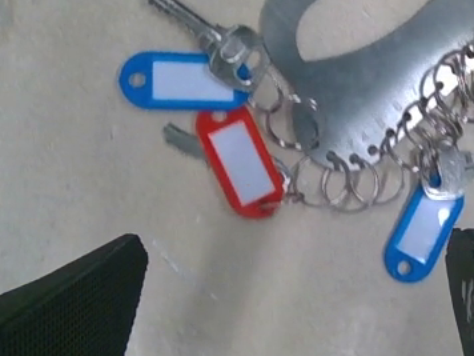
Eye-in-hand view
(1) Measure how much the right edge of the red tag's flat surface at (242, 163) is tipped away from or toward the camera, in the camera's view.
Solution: 5° away.
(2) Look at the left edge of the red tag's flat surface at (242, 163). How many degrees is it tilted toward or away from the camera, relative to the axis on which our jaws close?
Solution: 13° toward.
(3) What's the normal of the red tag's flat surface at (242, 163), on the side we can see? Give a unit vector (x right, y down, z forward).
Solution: (0.08, 0.01, -1.00)
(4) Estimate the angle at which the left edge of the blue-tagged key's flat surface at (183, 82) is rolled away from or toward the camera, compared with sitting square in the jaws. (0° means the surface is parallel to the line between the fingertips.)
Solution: 16° toward.
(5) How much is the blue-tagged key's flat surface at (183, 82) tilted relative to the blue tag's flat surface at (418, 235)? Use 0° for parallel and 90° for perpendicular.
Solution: 10°.
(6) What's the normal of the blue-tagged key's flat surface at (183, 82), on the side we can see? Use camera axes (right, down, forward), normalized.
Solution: (0.12, -0.07, -0.99)
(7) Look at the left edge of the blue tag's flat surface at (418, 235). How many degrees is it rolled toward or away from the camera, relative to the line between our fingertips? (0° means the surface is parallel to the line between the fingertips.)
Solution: 8° toward.
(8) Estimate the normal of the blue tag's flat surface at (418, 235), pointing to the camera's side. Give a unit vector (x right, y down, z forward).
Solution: (-0.02, 0.05, -1.00)
